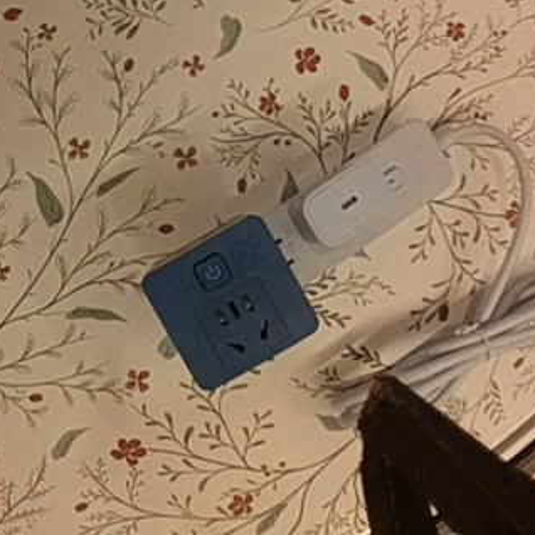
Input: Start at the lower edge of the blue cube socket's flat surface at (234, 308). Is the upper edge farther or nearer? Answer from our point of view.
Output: Nearer
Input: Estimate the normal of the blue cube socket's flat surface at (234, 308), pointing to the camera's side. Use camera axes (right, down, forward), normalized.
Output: (0.13, 0.09, -0.99)
